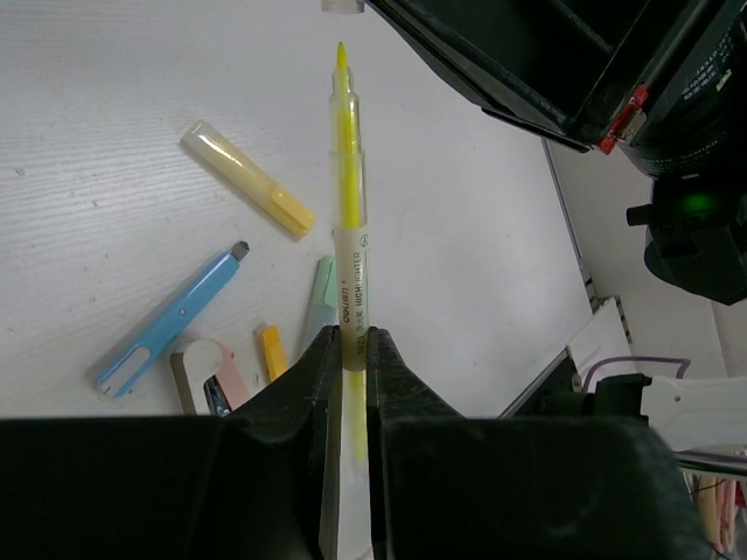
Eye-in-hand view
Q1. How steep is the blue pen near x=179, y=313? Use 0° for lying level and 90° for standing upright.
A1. 2 deg.

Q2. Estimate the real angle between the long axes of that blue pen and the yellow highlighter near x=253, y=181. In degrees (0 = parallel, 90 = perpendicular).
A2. 79 deg.

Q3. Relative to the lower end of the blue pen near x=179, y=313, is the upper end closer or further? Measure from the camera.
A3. Further.

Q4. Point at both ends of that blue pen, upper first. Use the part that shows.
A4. x=246, y=244 and x=103, y=392

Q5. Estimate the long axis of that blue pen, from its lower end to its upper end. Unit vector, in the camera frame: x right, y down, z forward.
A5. x=0.47, y=-0.68, z=0.57

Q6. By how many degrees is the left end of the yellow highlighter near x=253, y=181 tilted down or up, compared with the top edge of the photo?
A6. Up by 40 deg.

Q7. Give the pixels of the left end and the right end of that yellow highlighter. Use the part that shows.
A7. x=189, y=128 and x=310, y=228

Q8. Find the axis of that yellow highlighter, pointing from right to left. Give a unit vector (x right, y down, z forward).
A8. x=-0.69, y=-0.57, z=-0.44

